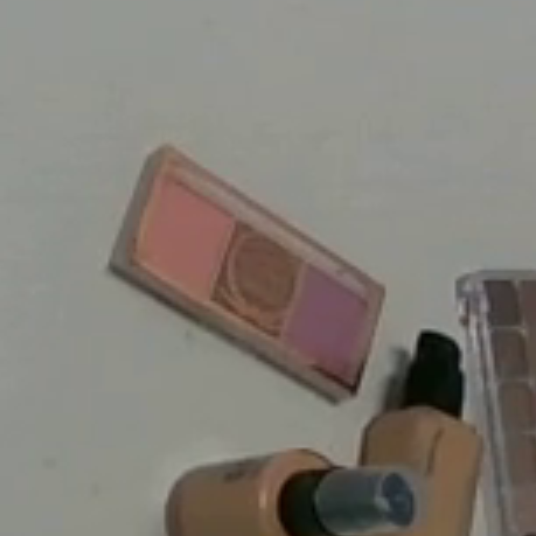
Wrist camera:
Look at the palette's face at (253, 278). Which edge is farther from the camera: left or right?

the right edge

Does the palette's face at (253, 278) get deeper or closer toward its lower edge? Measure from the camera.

closer

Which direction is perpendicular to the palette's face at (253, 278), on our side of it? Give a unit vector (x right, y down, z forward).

(0.59, -0.24, -0.77)

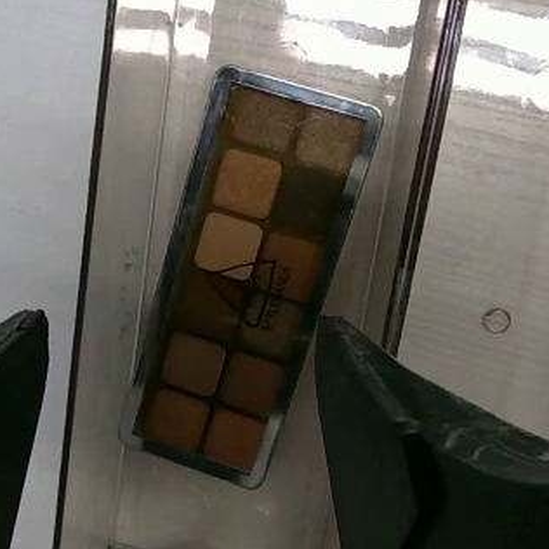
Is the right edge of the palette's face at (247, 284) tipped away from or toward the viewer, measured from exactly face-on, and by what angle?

7 degrees toward the viewer

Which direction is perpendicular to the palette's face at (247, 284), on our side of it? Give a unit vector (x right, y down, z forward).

(-0.08, 0.20, -0.98)

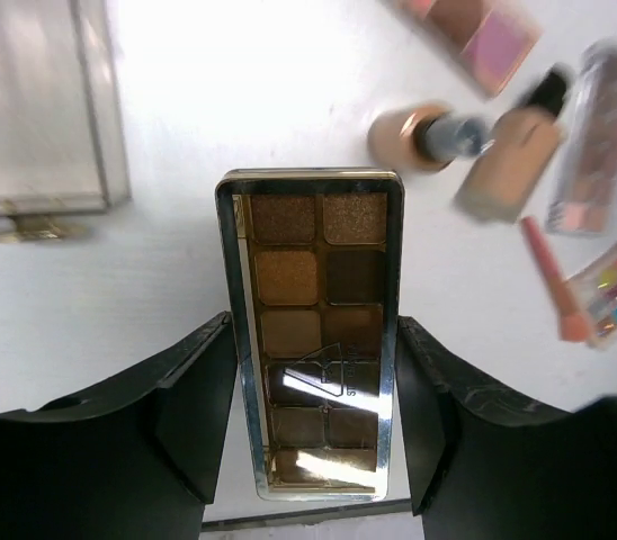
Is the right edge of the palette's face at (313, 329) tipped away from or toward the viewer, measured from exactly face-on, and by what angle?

3 degrees toward the viewer

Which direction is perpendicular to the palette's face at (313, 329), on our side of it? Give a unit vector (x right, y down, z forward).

(-0.06, 0.44, -0.90)

